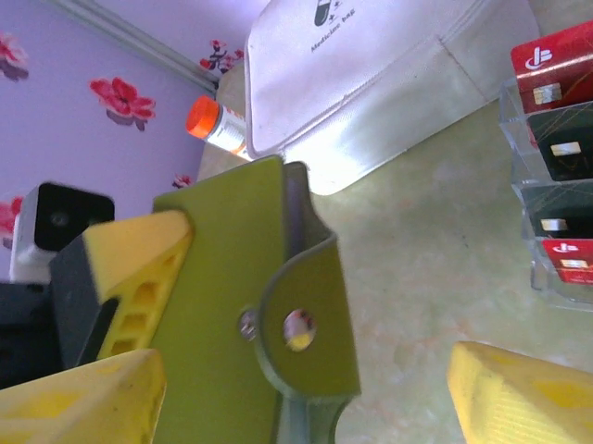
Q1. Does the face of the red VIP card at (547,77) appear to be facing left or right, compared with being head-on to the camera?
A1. Left

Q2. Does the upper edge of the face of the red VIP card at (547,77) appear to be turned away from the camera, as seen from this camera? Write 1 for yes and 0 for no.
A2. 0

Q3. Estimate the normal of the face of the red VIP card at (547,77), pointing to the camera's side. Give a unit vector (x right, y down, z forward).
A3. [-0.59, 0.61, -0.53]

